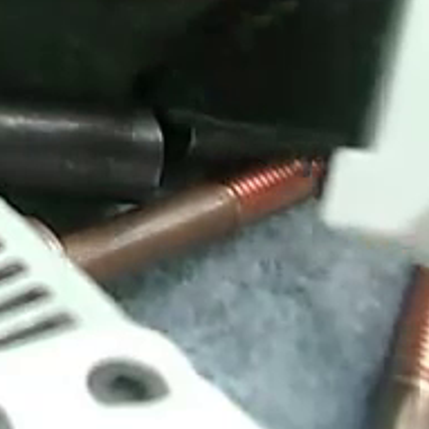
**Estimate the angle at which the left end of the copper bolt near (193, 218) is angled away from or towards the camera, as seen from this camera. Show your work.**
Ends: left (70, 265); right (323, 168)
Axis, right to left (right, down, forward): [-0.72, 0.32, -0.62]
Result: 38° towards the camera.

